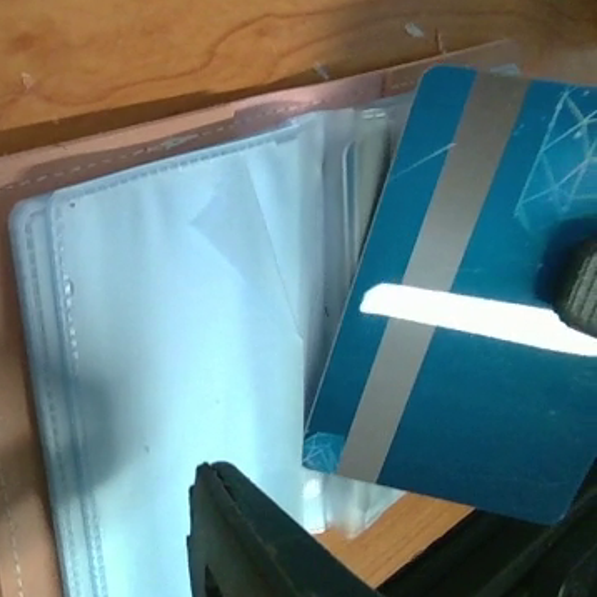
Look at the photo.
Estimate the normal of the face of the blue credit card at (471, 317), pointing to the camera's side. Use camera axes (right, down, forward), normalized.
x=0.09, y=0.35, z=-0.93
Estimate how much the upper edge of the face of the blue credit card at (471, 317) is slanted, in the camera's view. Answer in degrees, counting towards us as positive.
23
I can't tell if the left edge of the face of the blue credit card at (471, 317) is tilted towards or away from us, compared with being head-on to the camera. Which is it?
Towards.
